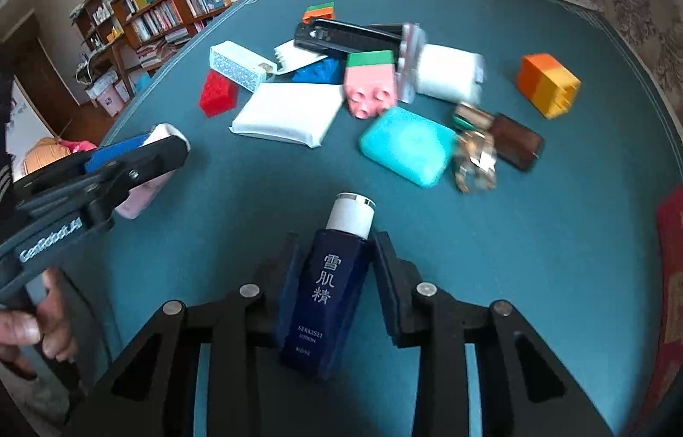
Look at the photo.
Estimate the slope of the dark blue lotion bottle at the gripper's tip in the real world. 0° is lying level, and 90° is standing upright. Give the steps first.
Ends: upper [355, 194]; lower [305, 374]
Axis, lower to upper (right, down, forward): x=0.25, y=-0.92, z=0.30
Up: x=-0.20, y=-0.40, z=-0.89
Result: 3 degrees.

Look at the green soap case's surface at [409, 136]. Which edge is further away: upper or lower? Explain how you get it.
Normal (right, down, forward): x=-0.21, y=-0.35, z=-0.91
Result: Upper.

